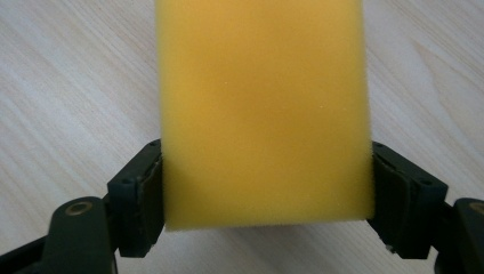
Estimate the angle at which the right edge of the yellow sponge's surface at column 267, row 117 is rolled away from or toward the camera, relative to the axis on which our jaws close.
1° toward the camera
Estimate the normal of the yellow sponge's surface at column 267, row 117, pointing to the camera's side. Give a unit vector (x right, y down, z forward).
(-0.01, -0.01, -1.00)
